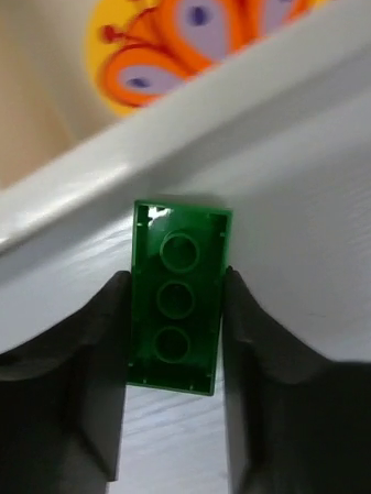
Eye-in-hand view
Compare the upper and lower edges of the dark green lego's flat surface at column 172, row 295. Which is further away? The lower edge.
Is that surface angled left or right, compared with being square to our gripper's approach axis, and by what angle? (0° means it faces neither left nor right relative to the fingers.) Left by 1°.
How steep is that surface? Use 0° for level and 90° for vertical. 6°.
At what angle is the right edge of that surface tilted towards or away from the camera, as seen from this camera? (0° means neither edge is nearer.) Towards the camera by 4°.
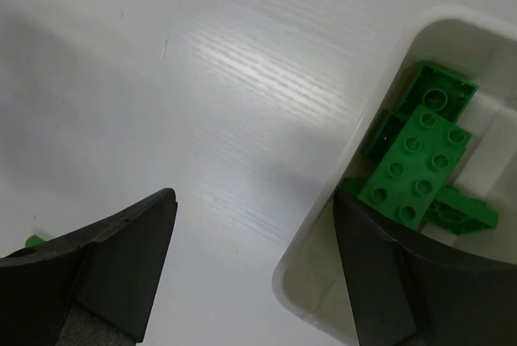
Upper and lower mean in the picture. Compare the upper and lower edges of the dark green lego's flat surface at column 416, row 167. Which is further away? The upper edge.
